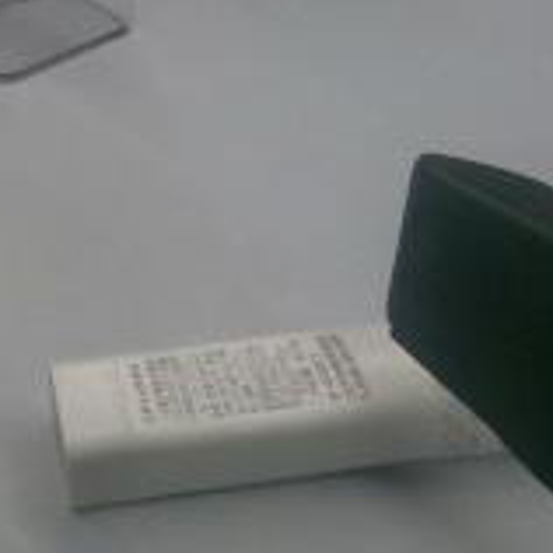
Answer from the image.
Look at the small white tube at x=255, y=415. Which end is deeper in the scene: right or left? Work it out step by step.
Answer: Ends: left x=60, y=443; right x=479, y=381
Axis, right to left (right, down, forward): x=-0.93, y=0.18, z=-0.33
Result: Right
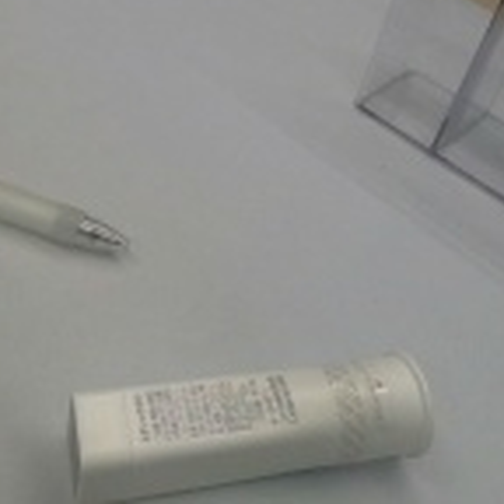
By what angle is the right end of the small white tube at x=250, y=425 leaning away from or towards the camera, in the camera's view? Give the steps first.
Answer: Ends: right x=432, y=406; left x=70, y=443
Axis, left to right (right, down, forward): x=0.94, y=-0.04, z=0.34
Result: 20° away
